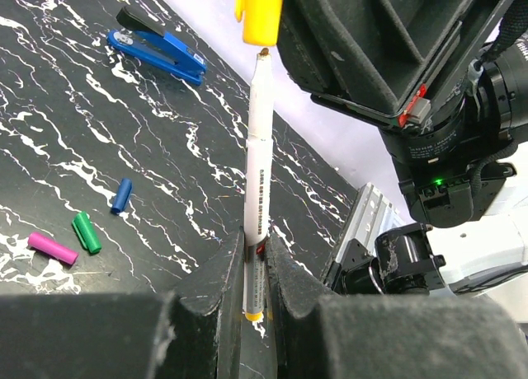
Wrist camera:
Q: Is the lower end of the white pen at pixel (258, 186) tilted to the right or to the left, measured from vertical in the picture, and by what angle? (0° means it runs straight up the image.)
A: 3° left
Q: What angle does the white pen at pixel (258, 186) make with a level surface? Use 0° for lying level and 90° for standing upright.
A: 50°
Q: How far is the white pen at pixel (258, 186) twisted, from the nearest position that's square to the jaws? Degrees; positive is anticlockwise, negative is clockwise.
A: -3
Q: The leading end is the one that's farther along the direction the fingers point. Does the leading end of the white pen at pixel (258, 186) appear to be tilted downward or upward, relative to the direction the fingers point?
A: up
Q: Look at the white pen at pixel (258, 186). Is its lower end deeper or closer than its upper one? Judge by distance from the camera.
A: deeper
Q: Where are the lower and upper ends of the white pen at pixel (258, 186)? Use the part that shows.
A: (252, 320) and (265, 48)
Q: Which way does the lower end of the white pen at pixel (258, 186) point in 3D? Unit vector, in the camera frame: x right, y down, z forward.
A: [-0.05, 0.91, 0.41]
